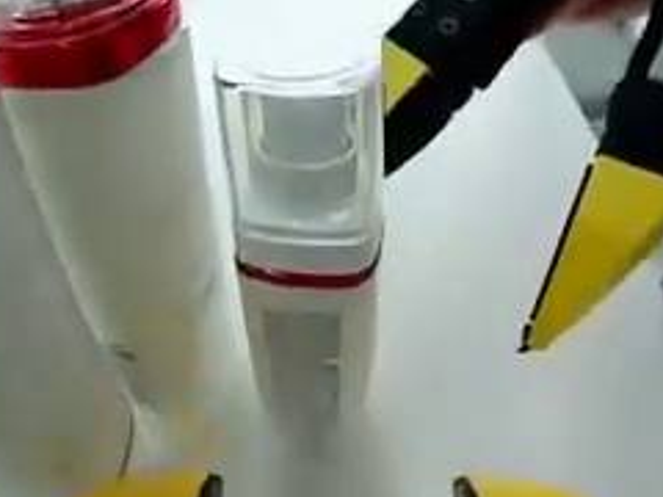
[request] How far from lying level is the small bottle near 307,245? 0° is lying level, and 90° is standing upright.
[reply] 85 degrees
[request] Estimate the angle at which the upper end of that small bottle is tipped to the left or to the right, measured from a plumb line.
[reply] 0 degrees
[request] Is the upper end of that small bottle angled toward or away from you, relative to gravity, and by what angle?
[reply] 5 degrees away from me
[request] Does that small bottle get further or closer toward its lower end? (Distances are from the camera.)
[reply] further
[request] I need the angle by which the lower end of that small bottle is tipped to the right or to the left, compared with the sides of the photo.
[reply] 2 degrees to the right
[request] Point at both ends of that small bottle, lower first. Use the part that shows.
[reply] 314,432 and 302,58
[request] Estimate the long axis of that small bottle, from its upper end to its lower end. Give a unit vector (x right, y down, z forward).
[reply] x=0.00, y=0.79, z=0.61
